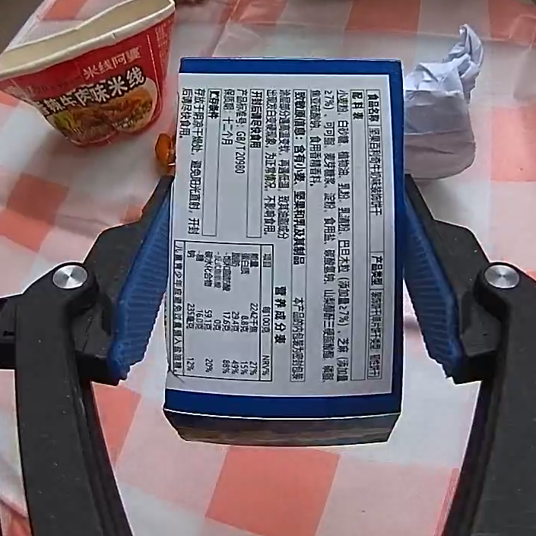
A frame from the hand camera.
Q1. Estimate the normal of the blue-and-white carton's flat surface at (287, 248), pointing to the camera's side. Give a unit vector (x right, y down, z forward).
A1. x=-0.08, y=0.06, z=-0.99

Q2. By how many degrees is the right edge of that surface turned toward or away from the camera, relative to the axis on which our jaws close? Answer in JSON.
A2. {"direction": "toward", "degrees": 2}

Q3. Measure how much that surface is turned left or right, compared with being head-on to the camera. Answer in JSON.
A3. {"direction": "left", "degrees": 2}

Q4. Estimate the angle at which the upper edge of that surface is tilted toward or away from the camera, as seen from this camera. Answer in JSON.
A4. {"direction": "toward", "degrees": 1}

